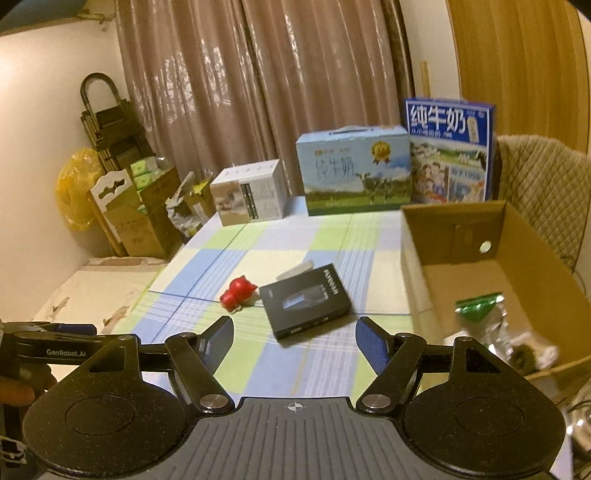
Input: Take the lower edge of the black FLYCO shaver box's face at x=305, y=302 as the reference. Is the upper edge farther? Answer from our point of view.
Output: Yes
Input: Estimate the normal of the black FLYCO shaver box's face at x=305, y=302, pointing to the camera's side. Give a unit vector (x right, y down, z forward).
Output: [-0.02, -0.53, -0.85]
